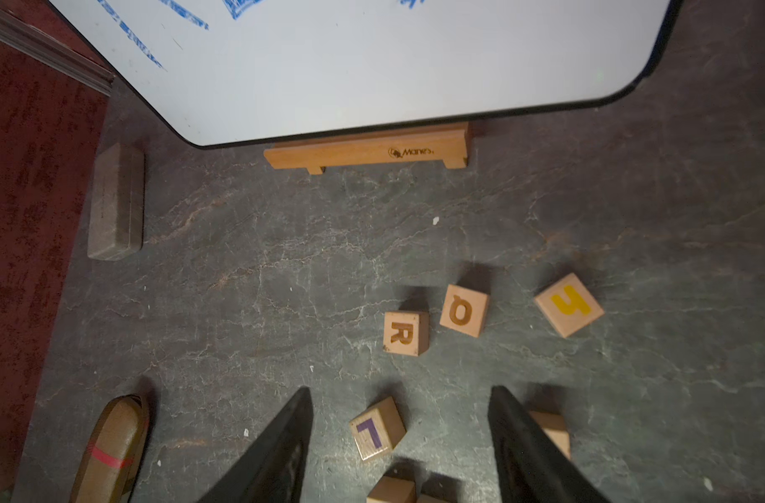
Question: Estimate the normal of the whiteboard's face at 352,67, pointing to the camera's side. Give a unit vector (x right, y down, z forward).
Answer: [-0.28, 0.83, -0.48]

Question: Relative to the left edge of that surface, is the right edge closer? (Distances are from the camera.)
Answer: yes

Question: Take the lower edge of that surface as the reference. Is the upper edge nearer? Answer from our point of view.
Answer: yes

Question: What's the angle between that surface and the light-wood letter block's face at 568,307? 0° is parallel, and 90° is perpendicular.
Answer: 64 degrees

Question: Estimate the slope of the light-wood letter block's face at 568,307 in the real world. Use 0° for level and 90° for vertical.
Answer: 2 degrees

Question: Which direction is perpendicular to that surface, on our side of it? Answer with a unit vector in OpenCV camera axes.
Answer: [-0.41, -0.13, -0.90]

